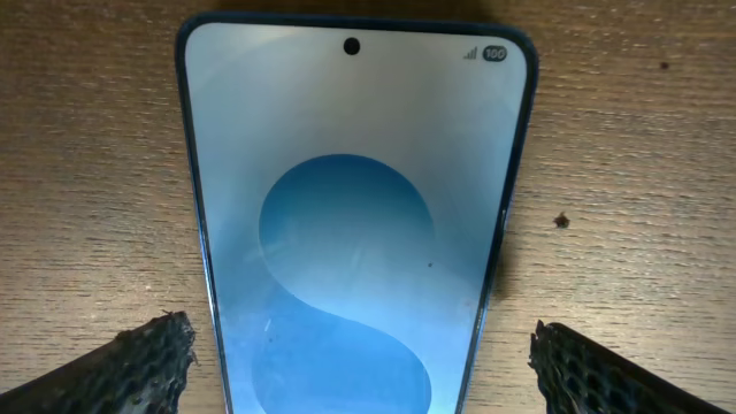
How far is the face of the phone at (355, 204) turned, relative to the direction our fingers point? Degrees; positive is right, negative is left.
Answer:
-3
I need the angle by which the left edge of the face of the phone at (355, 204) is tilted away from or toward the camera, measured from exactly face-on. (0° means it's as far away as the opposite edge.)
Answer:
Away from the camera by 5°
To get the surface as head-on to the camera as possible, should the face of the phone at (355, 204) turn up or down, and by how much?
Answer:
Turn it up by 21°
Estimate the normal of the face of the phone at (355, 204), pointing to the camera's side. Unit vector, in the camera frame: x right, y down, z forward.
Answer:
(-0.05, 0.37, -0.93)
